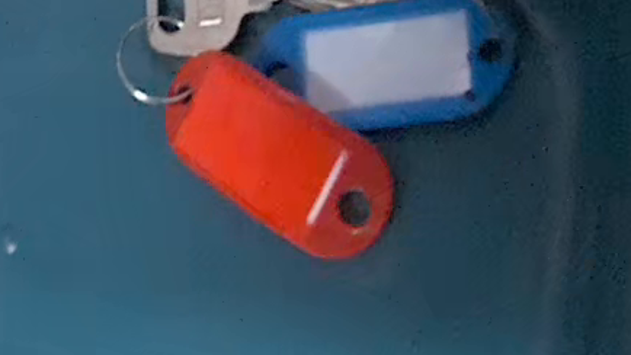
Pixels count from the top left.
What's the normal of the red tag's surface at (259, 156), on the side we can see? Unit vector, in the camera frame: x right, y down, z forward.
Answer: x=-0.24, y=-0.03, z=-0.97
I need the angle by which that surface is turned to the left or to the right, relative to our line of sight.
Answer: 17° left
